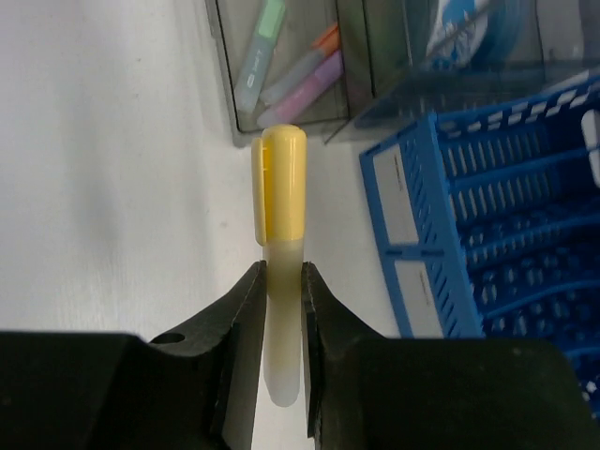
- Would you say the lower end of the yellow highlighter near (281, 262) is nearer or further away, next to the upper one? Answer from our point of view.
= further away
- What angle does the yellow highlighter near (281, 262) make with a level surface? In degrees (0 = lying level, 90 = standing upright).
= 18 degrees
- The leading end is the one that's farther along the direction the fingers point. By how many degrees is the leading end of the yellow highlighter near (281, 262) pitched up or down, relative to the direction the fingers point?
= 55 degrees up
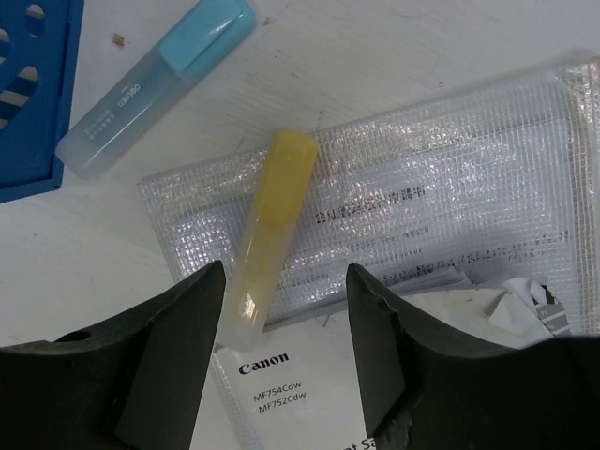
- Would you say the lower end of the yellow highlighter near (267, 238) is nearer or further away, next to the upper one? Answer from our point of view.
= further away
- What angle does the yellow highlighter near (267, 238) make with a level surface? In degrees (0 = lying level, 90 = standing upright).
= 2 degrees
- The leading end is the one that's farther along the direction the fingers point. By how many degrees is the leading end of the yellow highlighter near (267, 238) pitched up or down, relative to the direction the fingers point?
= 55 degrees up
